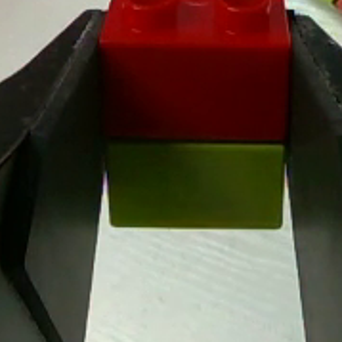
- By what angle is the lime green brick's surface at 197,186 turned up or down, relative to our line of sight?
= down by 45 degrees
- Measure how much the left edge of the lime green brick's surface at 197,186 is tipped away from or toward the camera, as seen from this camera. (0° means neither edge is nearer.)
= away by 3 degrees
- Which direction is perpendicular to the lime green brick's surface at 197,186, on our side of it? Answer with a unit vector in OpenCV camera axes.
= x=-0.07, y=0.69, z=-0.72
